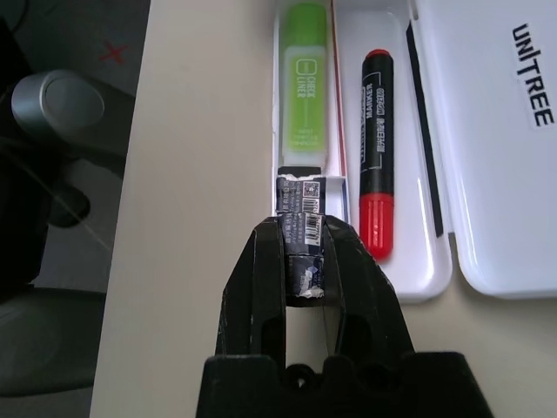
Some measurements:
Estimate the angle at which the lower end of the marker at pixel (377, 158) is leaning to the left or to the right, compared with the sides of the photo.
0°

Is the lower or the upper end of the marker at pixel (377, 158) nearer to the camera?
lower

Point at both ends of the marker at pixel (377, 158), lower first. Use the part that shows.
(376, 259) and (377, 49)

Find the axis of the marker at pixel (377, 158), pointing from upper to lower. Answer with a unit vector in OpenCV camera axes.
(-0.08, 0.96, -0.26)

